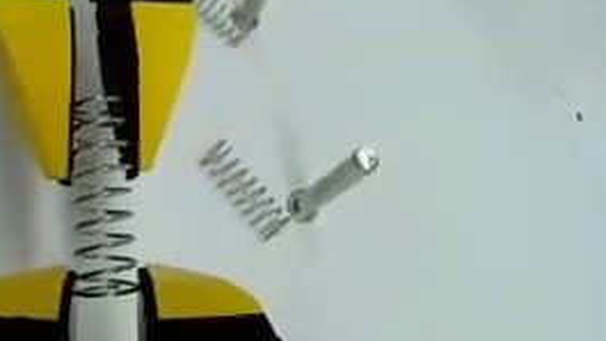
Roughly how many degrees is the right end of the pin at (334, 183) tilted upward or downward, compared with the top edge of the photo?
36° up
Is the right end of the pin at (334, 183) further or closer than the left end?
closer
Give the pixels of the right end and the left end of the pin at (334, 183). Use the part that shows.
(375, 151) and (291, 214)
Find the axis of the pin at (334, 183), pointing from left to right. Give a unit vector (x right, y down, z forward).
(0.47, -0.39, -0.79)
